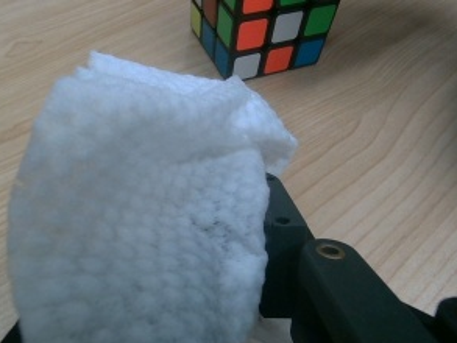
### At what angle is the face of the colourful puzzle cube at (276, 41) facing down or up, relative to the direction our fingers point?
down by 41°

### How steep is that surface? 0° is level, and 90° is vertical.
89°

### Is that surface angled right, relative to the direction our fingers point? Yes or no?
yes

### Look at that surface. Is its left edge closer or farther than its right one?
closer

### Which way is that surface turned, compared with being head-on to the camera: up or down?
down

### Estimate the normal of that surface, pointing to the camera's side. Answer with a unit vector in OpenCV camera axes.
x=0.36, y=0.80, z=-0.49

